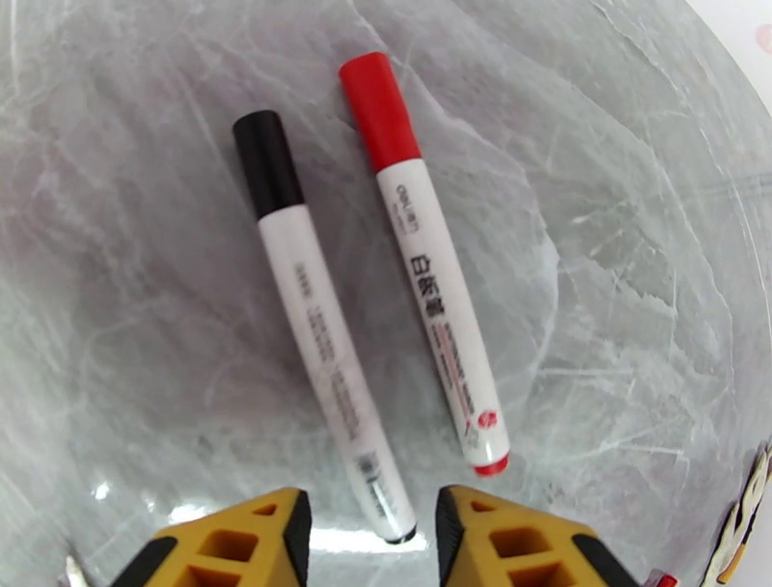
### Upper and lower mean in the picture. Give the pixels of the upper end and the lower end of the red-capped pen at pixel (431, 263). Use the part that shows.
(356, 57) and (493, 476)

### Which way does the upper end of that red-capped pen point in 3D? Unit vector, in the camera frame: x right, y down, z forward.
(-0.32, -0.94, -0.09)

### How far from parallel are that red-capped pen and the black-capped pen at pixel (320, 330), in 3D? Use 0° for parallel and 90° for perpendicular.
1°

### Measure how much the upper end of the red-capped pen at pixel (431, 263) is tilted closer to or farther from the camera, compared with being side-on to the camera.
4° closer

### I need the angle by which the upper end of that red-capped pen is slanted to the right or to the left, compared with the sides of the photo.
18° left

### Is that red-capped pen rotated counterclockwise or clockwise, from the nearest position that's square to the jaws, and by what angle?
20° CCW

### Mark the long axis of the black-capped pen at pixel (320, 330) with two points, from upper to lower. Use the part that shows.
(254, 112) and (401, 543)

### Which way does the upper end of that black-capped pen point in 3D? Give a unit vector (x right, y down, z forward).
(-0.30, -0.95, -0.08)

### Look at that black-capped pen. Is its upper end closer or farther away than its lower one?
closer

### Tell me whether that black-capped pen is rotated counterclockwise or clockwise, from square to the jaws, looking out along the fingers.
CCW

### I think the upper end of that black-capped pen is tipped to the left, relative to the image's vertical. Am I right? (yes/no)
yes

